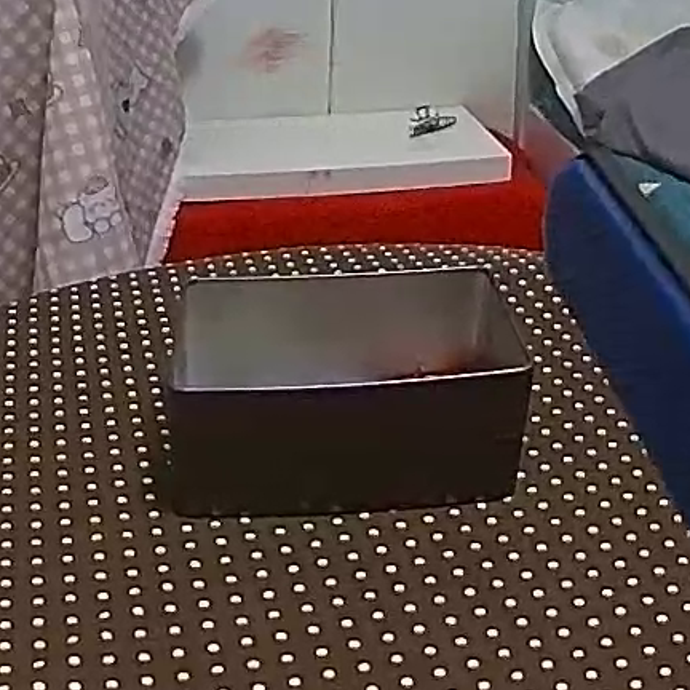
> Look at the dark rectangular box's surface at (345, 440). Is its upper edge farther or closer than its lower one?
Closer.
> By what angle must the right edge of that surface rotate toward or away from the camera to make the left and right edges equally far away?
Turn it 8 degrees toward the camera.
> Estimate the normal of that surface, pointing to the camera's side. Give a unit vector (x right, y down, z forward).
x=0.11, y=0.52, z=-0.85
